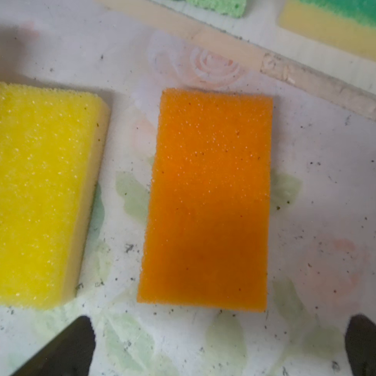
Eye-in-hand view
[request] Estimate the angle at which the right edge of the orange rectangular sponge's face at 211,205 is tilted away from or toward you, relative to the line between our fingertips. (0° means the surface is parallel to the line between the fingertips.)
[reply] 1° toward me
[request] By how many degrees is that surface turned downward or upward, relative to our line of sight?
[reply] 6° upward
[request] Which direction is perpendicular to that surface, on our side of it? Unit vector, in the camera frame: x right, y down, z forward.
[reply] x=-0.13, y=-0.17, z=-0.98
